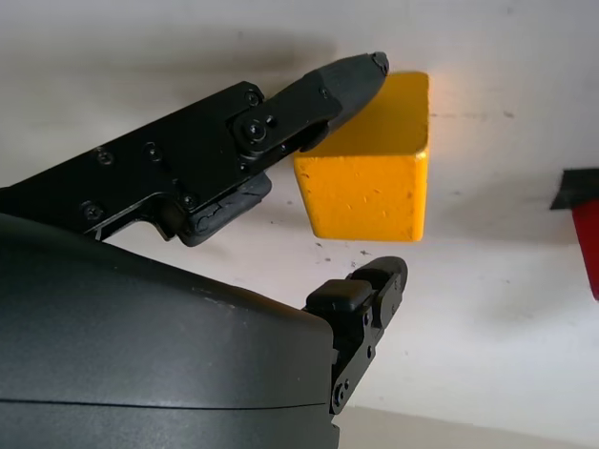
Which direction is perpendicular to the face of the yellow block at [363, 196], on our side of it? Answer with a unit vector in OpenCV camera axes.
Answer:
(-0.18, 0.71, -0.68)
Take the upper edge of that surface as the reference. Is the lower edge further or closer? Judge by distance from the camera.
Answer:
further
